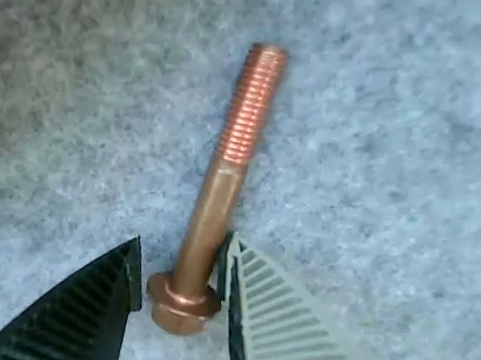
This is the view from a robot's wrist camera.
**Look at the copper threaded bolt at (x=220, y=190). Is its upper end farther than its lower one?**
no

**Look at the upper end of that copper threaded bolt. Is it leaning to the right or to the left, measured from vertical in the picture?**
right

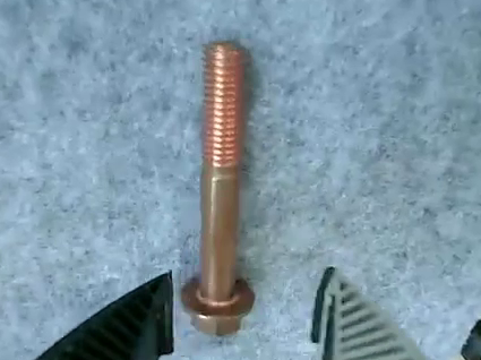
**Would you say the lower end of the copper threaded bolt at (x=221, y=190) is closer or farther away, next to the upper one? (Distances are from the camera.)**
farther away

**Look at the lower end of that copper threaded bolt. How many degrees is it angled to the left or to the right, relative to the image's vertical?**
left by 2°

